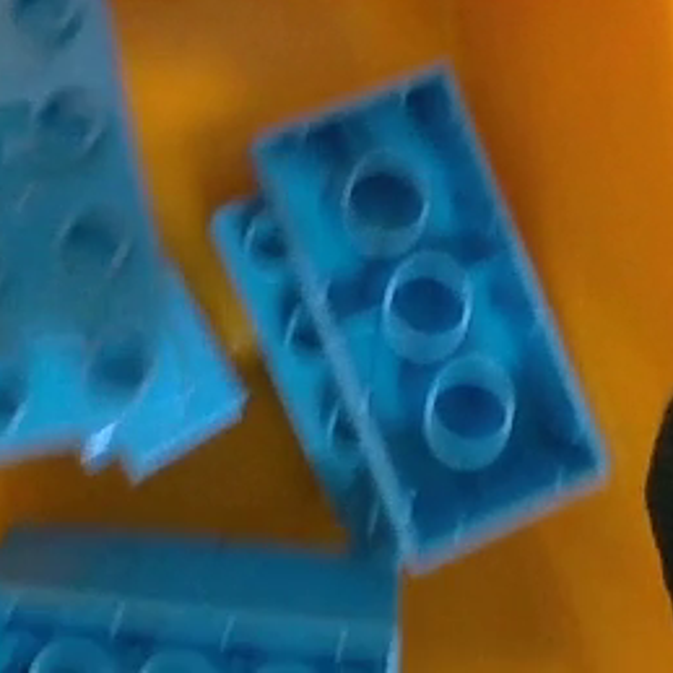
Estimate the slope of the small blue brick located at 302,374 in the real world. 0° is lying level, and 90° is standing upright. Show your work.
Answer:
Ends: lower 379,562; upper 232,203
Axis, upper to lower (right, down, forward): (0.38, 0.91, 0.19)
Up: (0.19, 0.12, -0.97)
Result: 0°
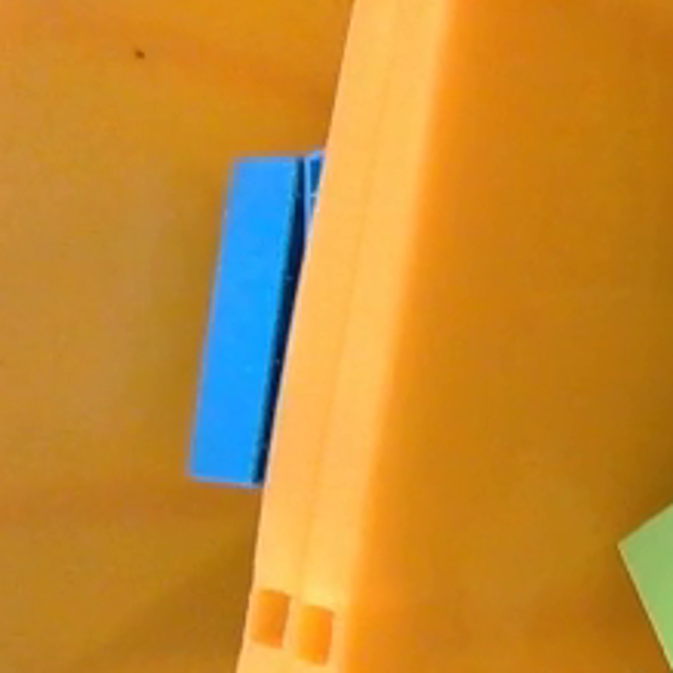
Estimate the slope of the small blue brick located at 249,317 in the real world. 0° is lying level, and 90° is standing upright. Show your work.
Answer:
Ends: lower 224,483; upper 274,154
Axis, upper to lower (right, down, forward): (-0.12, 0.99, -0.02)
Up: (-0.79, -0.11, -0.60)
Result: 0°
